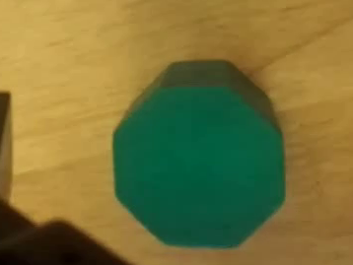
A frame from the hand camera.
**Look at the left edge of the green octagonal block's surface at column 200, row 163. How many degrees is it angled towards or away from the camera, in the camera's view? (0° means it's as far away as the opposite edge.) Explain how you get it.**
Normal (right, down, forward): (-0.11, 0.25, -0.96)
Result: Away by 5°.

